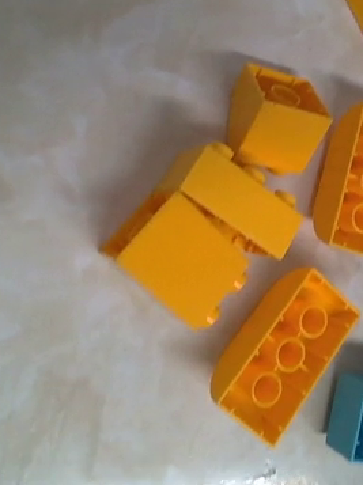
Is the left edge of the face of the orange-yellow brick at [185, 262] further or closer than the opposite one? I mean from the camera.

Closer.

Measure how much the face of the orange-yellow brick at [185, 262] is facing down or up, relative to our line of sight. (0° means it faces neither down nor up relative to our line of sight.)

Down by 6°.

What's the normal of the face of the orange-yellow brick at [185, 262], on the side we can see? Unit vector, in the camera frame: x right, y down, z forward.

x=0.33, y=0.07, z=-0.94

